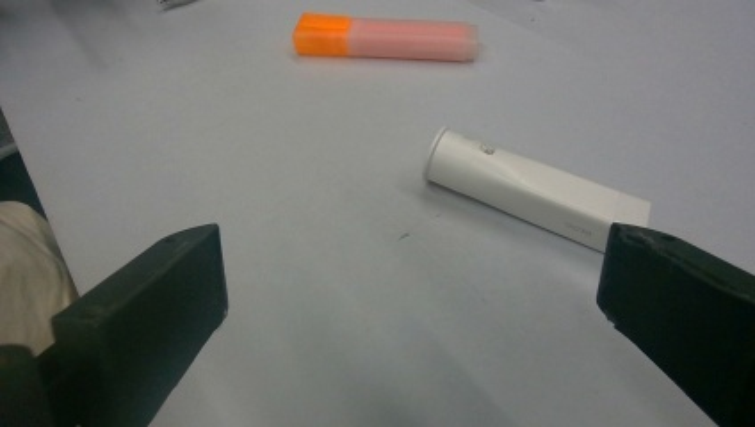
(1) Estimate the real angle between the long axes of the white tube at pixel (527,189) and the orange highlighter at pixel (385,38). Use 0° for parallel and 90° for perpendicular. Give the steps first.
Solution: Ends: left (430,151); right (641,234)
Axis, right to left (right, down, forward): x=-0.88, y=-0.40, z=0.25
Other ends: right (477,42); left (292,34)
Other axis, left to right: x=0.99, y=0.09, z=-0.10
Result: 21 deg
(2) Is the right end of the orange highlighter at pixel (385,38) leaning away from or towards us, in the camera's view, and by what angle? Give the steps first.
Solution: Ends: right (477,42); left (292,34)
Axis, left to right (right, down, forward): x=0.99, y=0.09, z=-0.10
Result: 7 deg towards us
